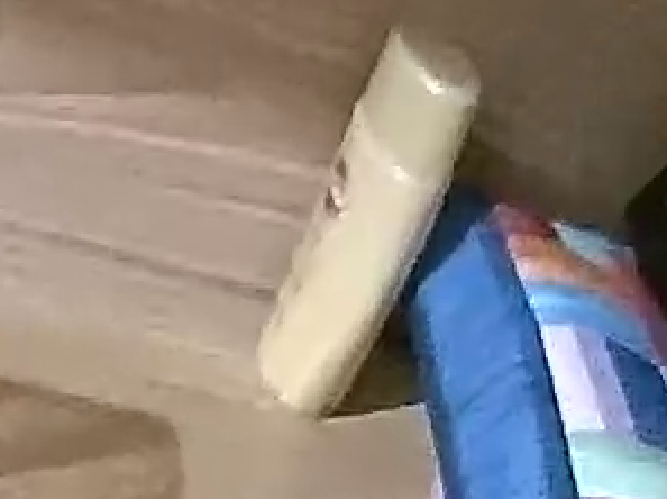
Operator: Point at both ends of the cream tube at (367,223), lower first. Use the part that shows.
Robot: (284,404) and (441,40)
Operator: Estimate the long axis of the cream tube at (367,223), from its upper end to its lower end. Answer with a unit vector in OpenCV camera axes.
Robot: x=-0.37, y=0.80, z=0.48
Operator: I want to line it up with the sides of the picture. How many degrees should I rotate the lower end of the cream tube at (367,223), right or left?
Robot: turn it 23° right
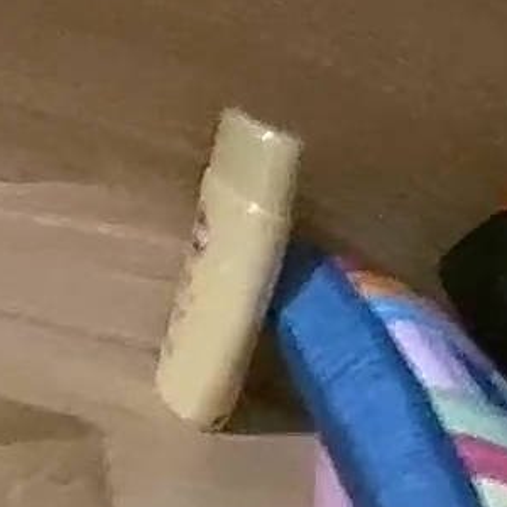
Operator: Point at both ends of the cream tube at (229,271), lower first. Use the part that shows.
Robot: (182,422) and (268,120)
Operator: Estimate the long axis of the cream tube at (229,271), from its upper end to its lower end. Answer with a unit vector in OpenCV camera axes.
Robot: x=-0.34, y=0.90, z=0.28
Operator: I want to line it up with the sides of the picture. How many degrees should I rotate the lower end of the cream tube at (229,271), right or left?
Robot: turn it 16° right
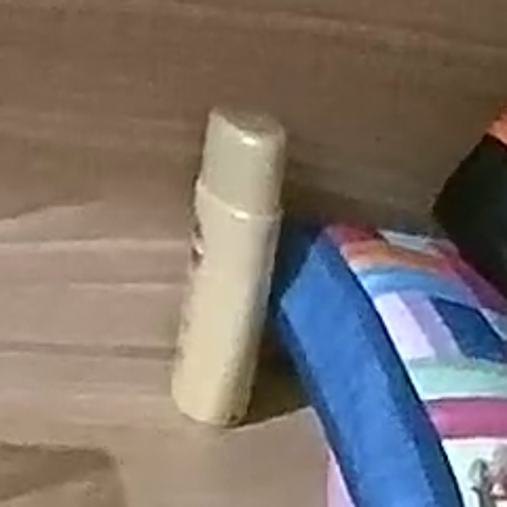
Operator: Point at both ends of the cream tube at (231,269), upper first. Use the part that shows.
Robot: (249,111) and (208,426)
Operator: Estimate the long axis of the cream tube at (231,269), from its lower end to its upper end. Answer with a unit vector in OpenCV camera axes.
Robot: x=0.14, y=-0.91, z=-0.38
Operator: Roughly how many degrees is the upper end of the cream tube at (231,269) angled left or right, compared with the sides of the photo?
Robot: 7° right
